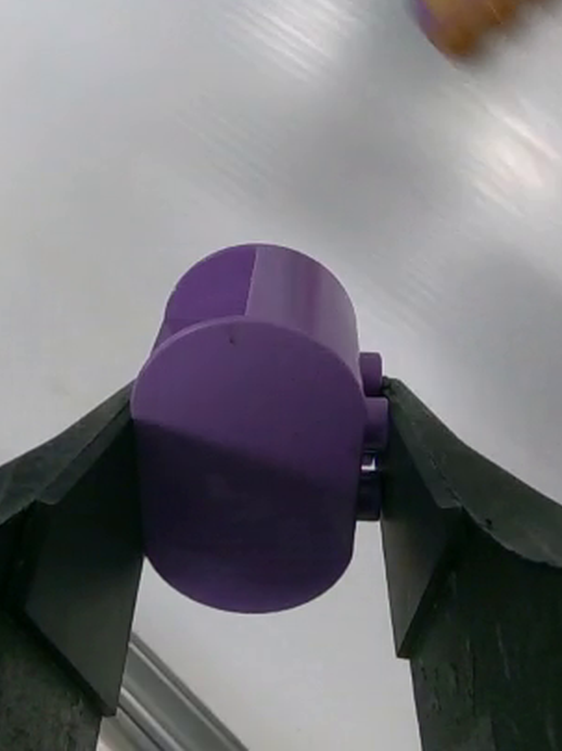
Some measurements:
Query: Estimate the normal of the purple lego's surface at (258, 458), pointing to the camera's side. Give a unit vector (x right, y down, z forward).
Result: x=-0.03, y=0.48, z=-0.87
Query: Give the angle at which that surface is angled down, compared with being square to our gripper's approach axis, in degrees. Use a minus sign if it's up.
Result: -27
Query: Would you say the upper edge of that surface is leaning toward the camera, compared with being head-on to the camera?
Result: Yes.
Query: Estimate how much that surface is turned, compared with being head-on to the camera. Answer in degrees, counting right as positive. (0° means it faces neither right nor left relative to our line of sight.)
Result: -4
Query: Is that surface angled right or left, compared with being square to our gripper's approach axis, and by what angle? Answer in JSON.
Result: {"direction": "none", "degrees": 0}
